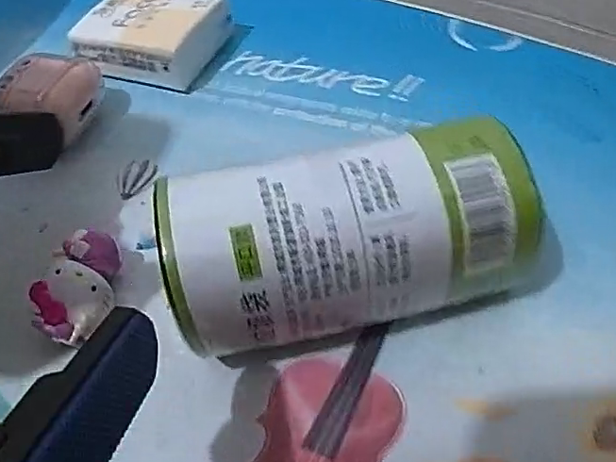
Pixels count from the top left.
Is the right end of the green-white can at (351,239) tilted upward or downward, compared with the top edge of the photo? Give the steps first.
Ends: right (537,187); left (164,285)
Result: Up
